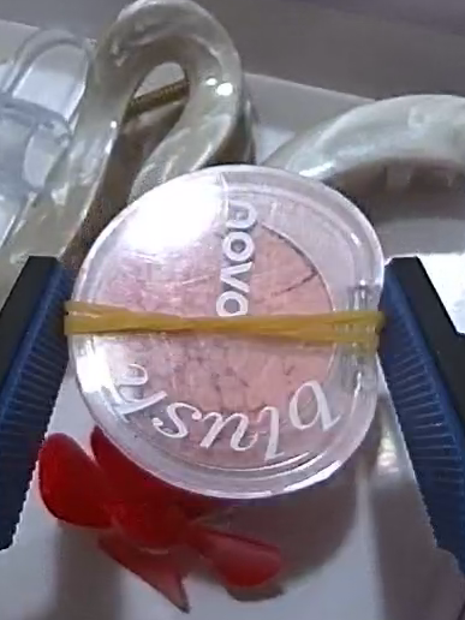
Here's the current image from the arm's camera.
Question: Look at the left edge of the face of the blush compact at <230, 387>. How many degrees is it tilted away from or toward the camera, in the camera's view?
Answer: 1 degree away

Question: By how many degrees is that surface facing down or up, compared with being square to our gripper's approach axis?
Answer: 45 degrees up

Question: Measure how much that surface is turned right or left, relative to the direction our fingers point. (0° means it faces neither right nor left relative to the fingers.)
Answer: 3 degrees left

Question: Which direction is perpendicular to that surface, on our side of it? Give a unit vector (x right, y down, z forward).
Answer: x=-0.02, y=-0.21, z=-0.98

